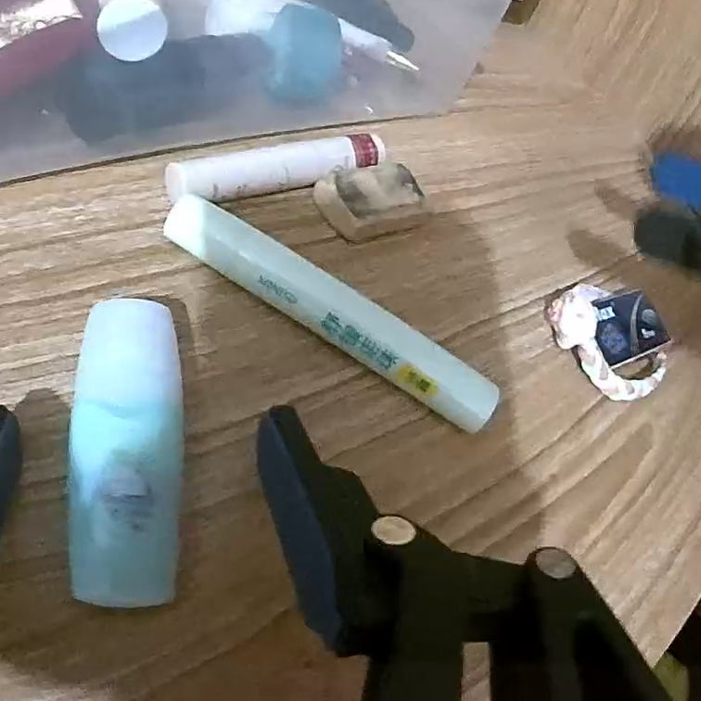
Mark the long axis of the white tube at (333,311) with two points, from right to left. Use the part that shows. (490,416) and (171,210)
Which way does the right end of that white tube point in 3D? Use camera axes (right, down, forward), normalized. [0.84, 0.54, 0.09]
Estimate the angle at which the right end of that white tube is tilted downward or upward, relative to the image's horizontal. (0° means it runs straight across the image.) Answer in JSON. {"direction": "down", "degrees": 33}
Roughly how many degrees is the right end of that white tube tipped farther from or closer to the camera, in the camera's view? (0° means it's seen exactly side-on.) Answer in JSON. {"direction": "farther", "degrees": 2}
